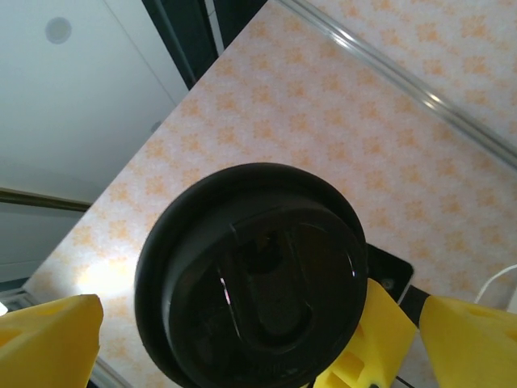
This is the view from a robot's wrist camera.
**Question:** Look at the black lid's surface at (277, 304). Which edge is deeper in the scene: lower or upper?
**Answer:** The lower edge.

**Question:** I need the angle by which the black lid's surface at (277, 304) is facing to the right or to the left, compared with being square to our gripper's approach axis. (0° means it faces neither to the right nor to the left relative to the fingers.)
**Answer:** To the right by 19 degrees.

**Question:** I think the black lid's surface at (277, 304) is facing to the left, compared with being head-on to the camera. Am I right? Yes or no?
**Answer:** No.

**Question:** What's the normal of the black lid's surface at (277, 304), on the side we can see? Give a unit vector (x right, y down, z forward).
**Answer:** [0.30, 0.15, -0.94]

